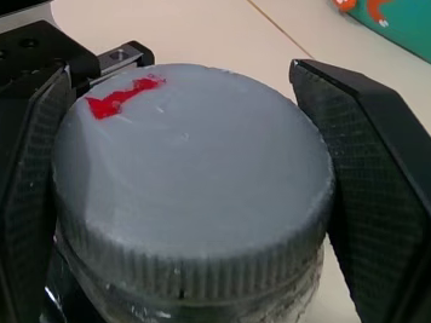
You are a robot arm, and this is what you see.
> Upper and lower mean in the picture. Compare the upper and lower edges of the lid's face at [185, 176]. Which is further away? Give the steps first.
Normal (right, down, forward): (0.07, -0.66, -0.75)
Result: the upper edge
